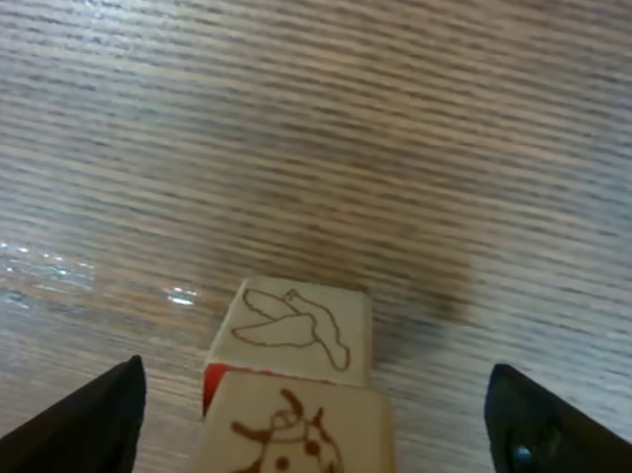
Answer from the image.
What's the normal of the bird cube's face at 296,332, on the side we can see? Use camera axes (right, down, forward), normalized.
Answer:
x=0.13, y=-0.90, z=-0.43
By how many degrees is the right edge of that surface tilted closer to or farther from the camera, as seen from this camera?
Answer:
10 degrees farther
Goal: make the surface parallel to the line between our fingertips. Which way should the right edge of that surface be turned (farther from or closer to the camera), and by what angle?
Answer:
turn it 7 degrees closer to the camera
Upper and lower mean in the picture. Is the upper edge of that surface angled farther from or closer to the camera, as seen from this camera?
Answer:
farther
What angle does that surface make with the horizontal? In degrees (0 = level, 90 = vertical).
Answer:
89 degrees
